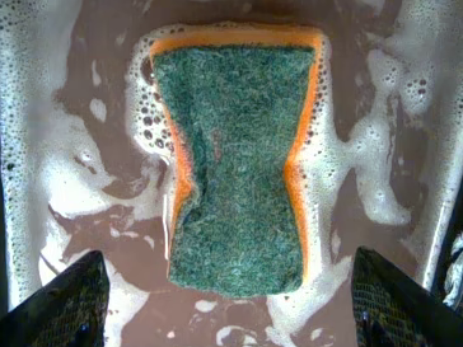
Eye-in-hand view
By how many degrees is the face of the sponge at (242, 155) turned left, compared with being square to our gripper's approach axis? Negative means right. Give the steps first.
Normal (right, down, forward): (-0.14, 0.42, -0.90)
Fingers: (0.01, -0.54, 0.84)
Result: 8
